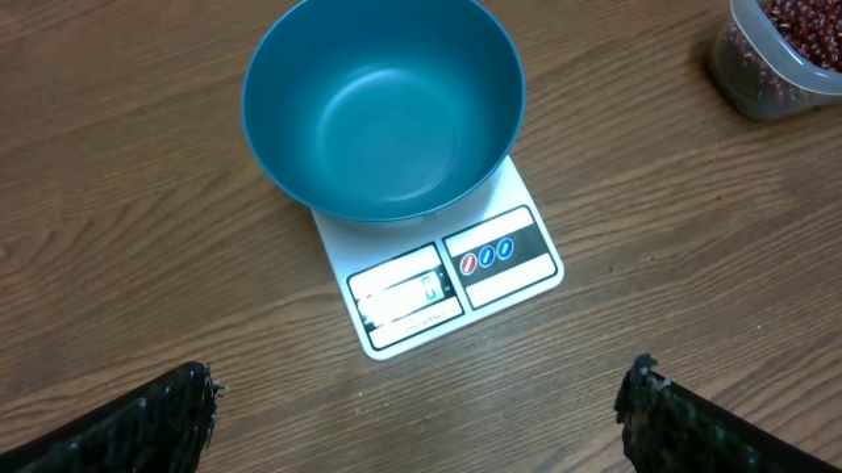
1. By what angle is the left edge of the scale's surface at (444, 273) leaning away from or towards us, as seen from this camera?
4 degrees towards
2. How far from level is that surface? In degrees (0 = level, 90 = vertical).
7 degrees
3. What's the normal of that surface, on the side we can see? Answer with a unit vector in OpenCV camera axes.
[0.02, -0.19, -0.98]
